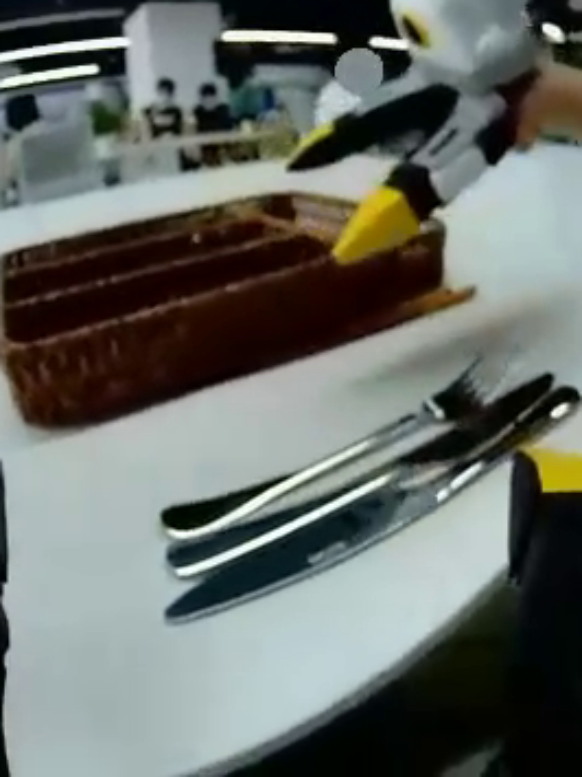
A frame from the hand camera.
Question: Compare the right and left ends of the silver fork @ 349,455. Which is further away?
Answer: the right end

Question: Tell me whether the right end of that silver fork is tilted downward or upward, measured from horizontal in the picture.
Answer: upward

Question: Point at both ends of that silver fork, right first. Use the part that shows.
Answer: 522,357 and 165,530

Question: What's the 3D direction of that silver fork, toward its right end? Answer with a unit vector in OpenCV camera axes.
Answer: (0.86, -0.32, 0.39)

